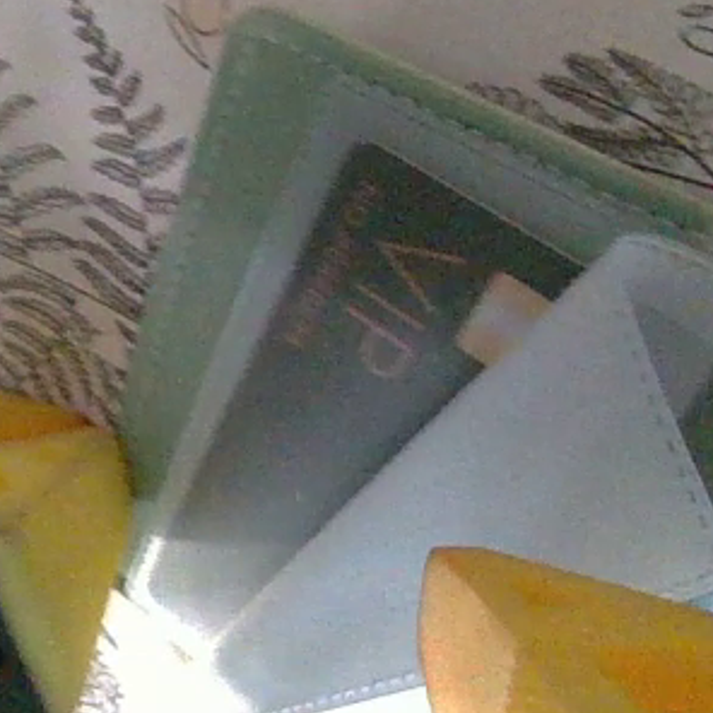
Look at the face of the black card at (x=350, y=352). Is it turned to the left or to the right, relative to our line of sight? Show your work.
Normal (right, down, forward): x=-0.50, y=0.29, z=-0.82
Result: left

